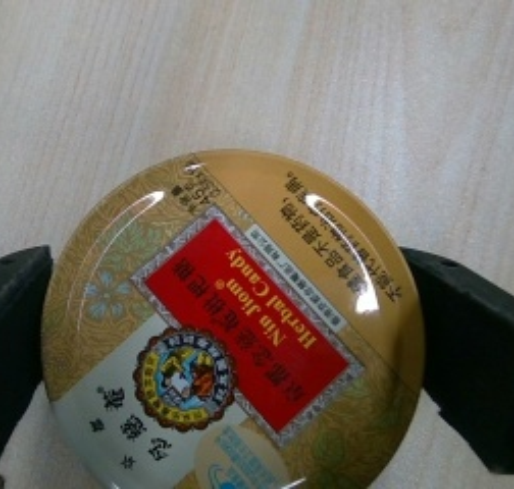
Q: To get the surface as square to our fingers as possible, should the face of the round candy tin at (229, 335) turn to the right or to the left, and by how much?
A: Turn it 1 deg right.
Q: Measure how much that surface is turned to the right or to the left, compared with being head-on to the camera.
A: 5 deg right.
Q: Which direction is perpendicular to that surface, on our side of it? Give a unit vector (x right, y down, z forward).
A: (0.15, -0.13, -0.98)
